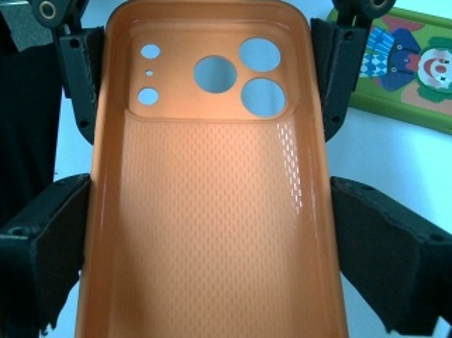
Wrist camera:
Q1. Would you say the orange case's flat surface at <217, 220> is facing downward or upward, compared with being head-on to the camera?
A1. up

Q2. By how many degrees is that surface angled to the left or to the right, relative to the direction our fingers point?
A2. 2° left

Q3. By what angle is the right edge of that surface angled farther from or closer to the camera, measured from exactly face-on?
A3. 6° farther

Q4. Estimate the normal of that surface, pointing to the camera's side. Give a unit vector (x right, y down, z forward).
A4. x=0.13, y=-0.33, z=-0.94

